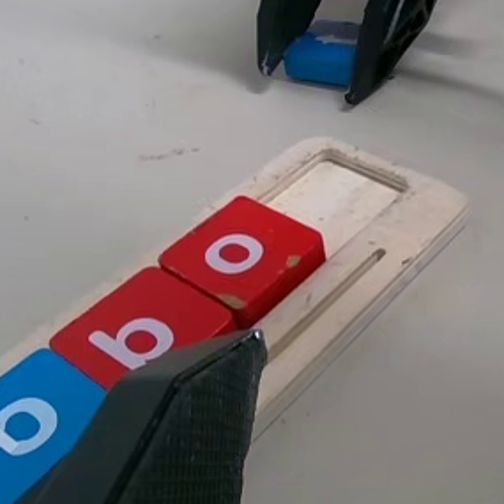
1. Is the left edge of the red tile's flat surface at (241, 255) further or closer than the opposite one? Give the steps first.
Normal (right, down, forward): [-0.15, -0.73, -0.67]
Result: further
